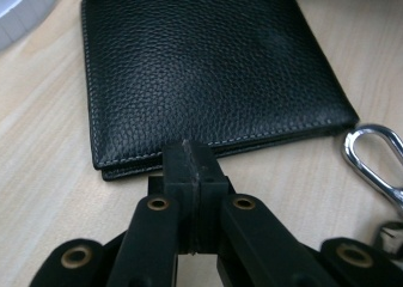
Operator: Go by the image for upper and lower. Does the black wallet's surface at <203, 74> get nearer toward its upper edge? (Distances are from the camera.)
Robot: No.
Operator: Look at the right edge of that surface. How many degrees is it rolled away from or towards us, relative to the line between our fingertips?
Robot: 2° towards.
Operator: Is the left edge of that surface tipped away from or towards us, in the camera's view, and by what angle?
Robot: 7° towards.
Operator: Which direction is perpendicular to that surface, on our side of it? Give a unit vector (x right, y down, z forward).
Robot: [0.11, -0.34, -0.93]
